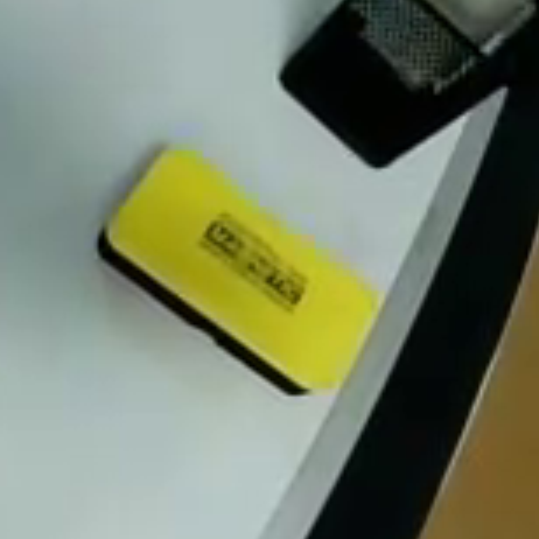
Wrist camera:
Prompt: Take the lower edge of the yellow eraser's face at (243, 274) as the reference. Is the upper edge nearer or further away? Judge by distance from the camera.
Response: Further away

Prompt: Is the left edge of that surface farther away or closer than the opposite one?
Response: Closer

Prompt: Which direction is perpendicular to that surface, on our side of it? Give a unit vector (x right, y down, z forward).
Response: (0.41, -0.25, -0.87)

